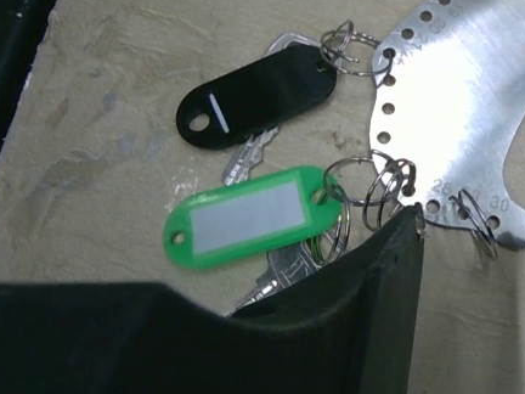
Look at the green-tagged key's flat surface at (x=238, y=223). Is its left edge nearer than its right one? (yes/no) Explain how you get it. Normal (right, down, forward): [-0.20, -0.22, -0.96]
Result: no
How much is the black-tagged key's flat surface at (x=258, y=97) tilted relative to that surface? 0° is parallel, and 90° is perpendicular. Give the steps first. Normal (right, down, forward): [-0.21, -0.18, -0.96]
Other normal: [-0.20, -0.22, -0.96]
Result: 2 degrees
